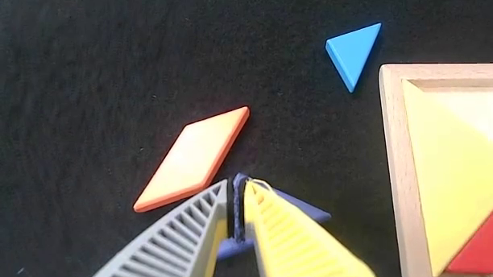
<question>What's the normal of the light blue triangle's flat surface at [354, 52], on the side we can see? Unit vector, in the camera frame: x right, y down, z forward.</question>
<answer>(-0.07, -0.42, -0.90)</answer>
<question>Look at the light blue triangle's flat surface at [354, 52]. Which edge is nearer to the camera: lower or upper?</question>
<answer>Lower</answer>
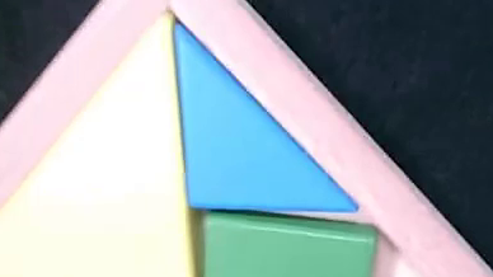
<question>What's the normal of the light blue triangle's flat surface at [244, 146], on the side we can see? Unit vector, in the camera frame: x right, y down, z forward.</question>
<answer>(-0.20, 0.13, -0.97)</answer>
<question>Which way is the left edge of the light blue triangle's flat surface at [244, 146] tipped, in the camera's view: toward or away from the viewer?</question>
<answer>Away</answer>
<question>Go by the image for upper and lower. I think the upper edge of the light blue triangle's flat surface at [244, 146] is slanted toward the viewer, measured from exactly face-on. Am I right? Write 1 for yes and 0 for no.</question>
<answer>1</answer>
